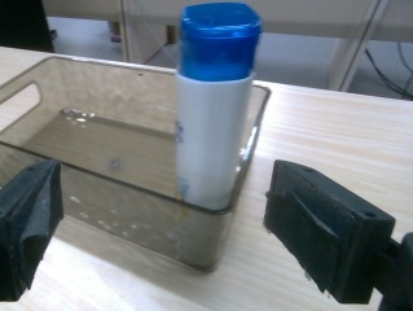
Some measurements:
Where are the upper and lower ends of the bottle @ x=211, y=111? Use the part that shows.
x=220, y=3 and x=203, y=208
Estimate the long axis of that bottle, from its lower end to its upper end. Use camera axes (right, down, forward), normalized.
(0.06, -0.78, -0.63)
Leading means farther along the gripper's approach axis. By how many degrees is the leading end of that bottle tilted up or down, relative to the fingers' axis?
Down by 69 degrees.
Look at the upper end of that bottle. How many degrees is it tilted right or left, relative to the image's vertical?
Right by 5 degrees.
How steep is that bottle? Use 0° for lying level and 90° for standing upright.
86 degrees.
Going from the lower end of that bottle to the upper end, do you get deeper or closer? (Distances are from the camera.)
Closer.
